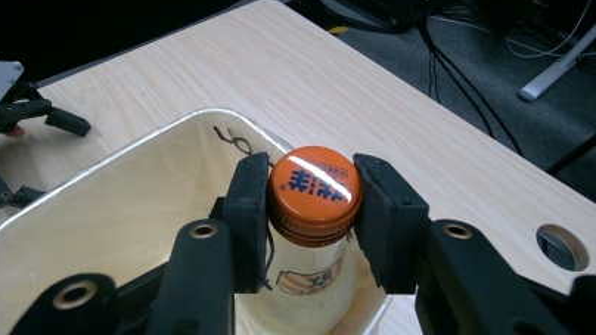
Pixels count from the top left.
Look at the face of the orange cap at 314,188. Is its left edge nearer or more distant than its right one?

Nearer

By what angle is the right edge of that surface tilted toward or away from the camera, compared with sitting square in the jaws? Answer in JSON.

{"direction": "away", "degrees": 2}

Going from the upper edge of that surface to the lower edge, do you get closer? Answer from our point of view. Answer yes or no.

Yes

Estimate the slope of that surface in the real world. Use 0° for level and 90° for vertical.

7°

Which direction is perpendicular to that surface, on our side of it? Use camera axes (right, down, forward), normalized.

x=0.08, y=-0.65, z=-0.76

